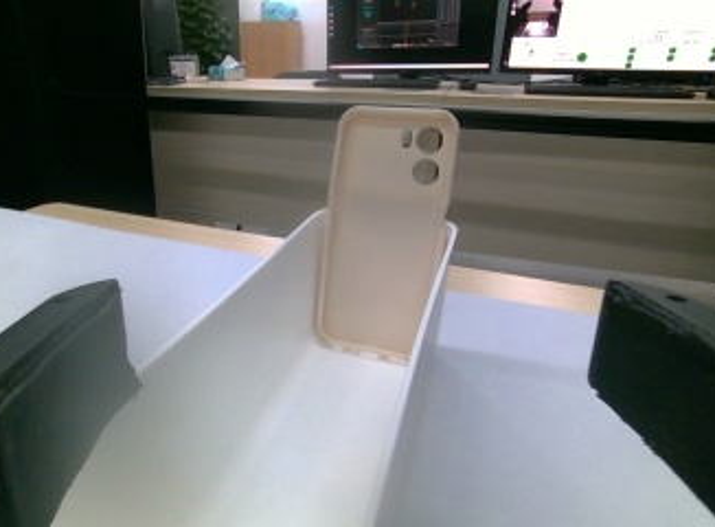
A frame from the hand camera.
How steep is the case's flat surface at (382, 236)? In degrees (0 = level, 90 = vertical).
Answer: 68°
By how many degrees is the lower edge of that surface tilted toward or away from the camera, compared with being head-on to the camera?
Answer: away by 1°
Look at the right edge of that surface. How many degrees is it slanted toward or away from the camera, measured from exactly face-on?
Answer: toward by 10°
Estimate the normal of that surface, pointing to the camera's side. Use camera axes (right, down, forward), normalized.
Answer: (-0.22, 0.08, -0.97)
